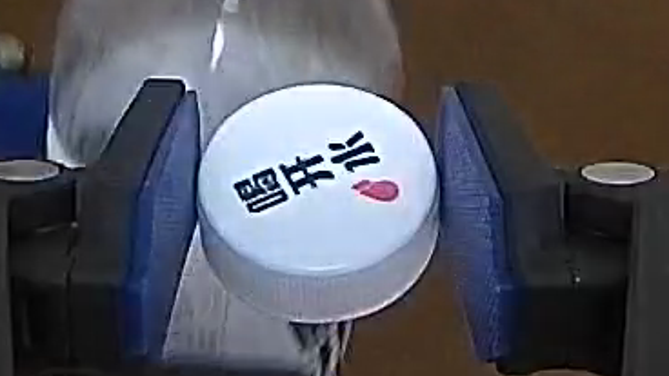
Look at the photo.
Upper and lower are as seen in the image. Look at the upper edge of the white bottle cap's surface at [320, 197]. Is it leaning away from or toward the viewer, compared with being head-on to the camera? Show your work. Normal (right, down, forward): x=-0.06, y=-0.54, z=-0.84
Result: away from the viewer
